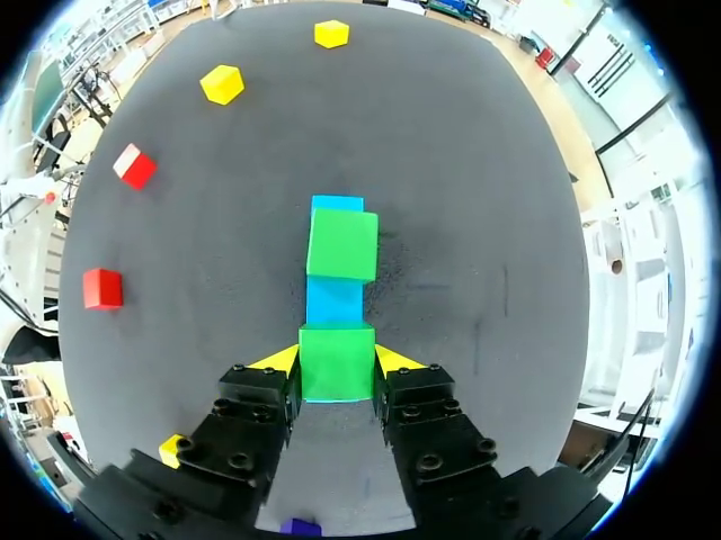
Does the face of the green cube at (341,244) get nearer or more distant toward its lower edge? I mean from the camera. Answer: nearer
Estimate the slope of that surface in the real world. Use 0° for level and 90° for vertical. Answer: 2 deg
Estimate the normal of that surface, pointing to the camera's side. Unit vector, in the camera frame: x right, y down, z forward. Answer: (0.15, -0.11, -0.98)
